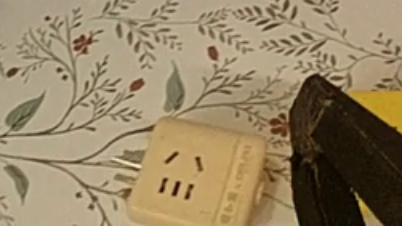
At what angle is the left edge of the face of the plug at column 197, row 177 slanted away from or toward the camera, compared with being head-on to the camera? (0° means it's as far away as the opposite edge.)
away by 5 degrees
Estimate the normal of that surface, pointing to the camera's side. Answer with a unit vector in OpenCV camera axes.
x=-0.09, y=-0.25, z=-0.96
